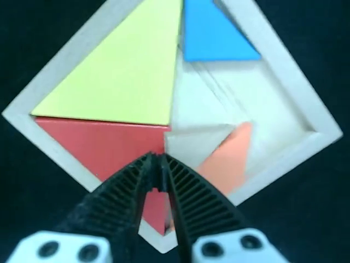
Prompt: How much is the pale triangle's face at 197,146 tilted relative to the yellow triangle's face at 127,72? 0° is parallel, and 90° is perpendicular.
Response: 3 deg.

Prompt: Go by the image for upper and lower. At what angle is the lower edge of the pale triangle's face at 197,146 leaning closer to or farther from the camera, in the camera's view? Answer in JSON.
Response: {"direction": "farther", "degrees": 23}

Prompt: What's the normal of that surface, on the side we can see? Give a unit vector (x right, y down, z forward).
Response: x=0.05, y=0.34, z=-0.94

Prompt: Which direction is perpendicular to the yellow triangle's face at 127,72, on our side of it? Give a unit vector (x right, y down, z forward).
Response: x=0.02, y=0.31, z=-0.95

